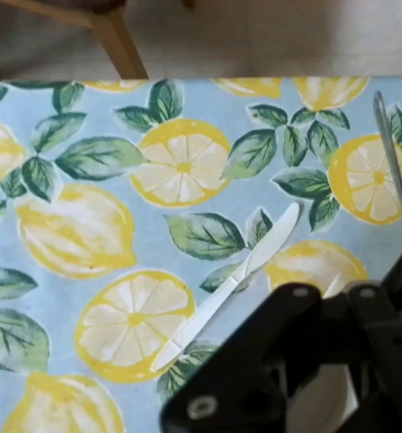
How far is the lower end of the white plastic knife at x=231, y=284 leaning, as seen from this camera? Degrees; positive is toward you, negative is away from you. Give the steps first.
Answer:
Ends: lower x=151, y=370; upper x=302, y=207
Axis, upper to lower (right, down, forward): [-0.69, 0.71, -0.13]
Result: 4
